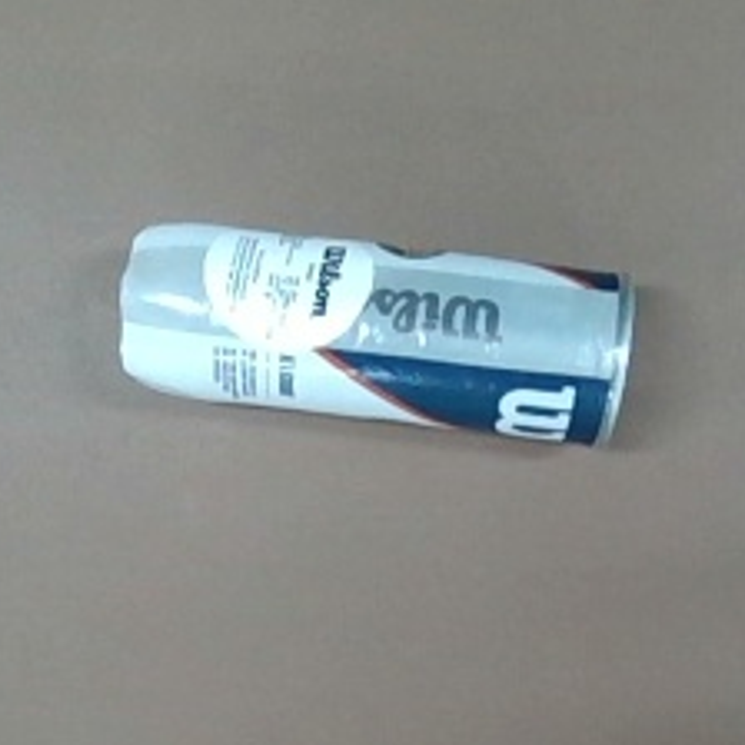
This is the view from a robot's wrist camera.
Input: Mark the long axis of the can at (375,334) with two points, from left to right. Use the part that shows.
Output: (119,306) and (628,363)
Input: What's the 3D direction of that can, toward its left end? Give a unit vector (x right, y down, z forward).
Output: x=-0.99, y=-0.11, z=0.05
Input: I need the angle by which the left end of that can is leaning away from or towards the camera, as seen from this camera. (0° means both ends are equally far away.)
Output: 3° away from the camera
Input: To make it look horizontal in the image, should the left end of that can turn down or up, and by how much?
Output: turn it 6° down
